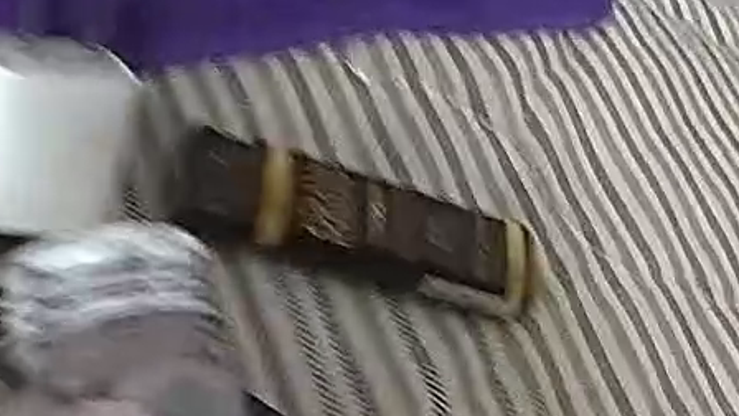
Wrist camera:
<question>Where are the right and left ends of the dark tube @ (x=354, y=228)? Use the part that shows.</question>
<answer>(x=543, y=284) and (x=164, y=173)</answer>
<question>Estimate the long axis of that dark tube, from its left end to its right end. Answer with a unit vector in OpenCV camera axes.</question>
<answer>[0.91, 0.27, 0.33]</answer>
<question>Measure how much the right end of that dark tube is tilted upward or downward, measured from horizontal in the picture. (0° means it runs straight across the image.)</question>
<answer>downward by 16°</answer>
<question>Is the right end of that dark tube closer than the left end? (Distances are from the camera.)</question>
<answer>no</answer>
